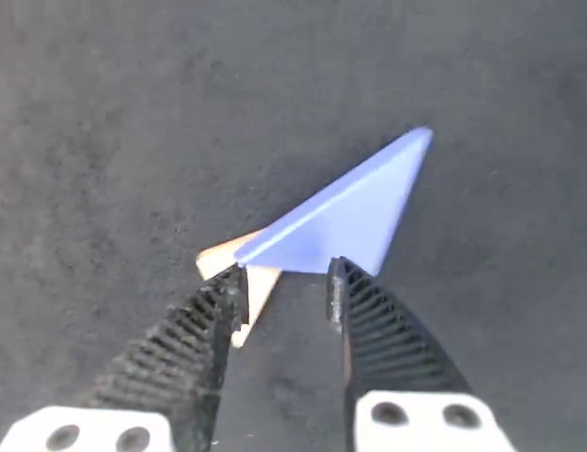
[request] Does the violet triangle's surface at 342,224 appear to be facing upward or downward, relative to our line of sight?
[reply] Downward.
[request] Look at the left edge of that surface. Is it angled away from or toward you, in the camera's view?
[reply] Toward me.
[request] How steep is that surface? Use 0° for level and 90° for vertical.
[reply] 8 degrees.
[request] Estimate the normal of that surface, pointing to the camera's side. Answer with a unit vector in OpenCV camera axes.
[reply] [0.19, 0.40, -0.89]
